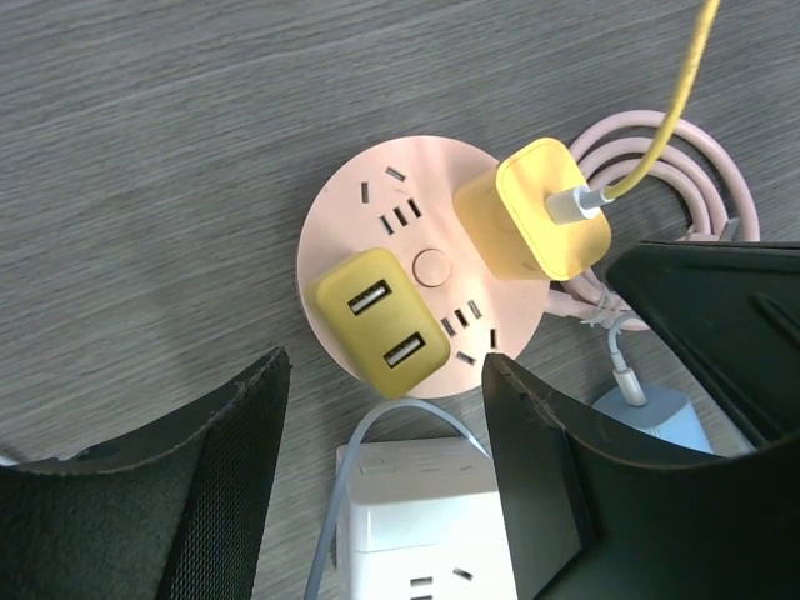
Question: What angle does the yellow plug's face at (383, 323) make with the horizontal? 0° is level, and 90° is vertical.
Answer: 3 degrees

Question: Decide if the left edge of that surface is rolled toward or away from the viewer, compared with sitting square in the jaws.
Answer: Toward the viewer

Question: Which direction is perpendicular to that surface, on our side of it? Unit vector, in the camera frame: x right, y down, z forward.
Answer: x=0.16, y=0.05, z=-0.99

